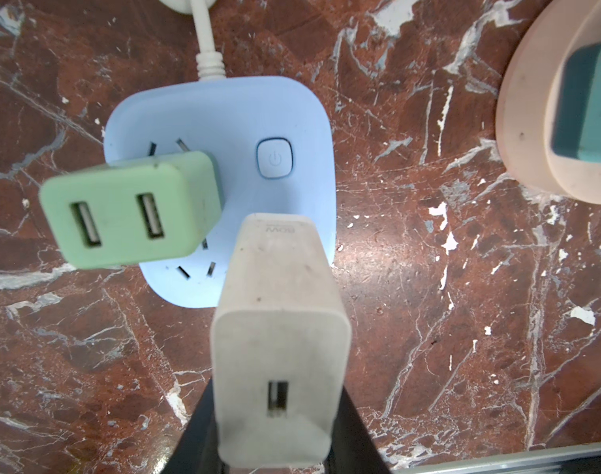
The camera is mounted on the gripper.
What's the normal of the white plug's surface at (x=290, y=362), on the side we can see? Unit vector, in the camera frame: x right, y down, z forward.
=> (0.08, 0.36, -0.93)
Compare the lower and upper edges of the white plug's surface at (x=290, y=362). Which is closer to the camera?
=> upper
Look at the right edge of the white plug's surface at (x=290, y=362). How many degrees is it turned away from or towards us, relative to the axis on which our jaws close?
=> 0 degrees
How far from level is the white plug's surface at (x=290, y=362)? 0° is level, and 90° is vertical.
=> 3 degrees
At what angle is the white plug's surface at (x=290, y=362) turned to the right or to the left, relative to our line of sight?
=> right by 3 degrees
